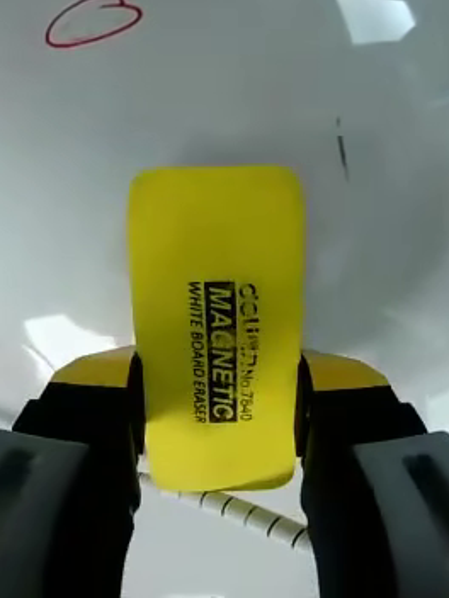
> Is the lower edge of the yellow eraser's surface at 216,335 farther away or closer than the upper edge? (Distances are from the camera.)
farther away
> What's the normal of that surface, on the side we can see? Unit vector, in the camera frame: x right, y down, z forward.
[0.01, 0.21, -0.98]
